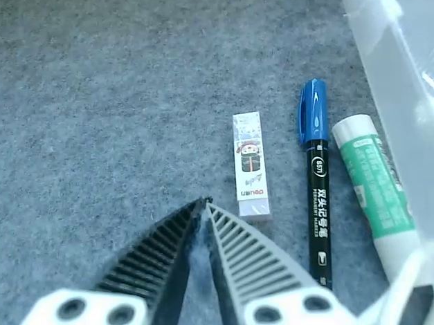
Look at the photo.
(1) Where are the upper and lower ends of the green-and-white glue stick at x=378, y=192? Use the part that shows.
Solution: x=346, y=118 and x=412, y=277
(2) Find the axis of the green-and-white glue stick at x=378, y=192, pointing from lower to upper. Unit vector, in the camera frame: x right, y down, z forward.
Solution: [-0.15, -0.88, 0.44]
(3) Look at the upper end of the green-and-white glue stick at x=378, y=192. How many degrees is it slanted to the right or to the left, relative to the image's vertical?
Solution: To the left by 22 degrees
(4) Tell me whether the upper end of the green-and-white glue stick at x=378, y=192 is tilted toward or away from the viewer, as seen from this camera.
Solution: Away from the viewer
